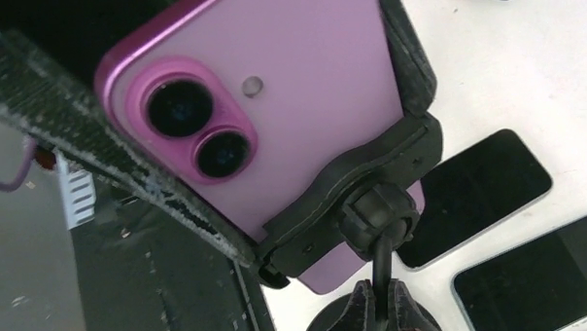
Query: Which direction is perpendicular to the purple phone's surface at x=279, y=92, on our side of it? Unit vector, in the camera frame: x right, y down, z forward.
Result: [0.49, 0.50, -0.71]
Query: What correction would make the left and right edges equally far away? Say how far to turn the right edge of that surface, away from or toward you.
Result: turn it toward me by 30 deg
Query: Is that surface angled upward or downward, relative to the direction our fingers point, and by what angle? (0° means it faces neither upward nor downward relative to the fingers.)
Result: down by 1 deg
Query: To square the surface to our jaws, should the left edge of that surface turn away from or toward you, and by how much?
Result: turn it away from me by 39 deg
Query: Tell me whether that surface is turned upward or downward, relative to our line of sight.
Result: down
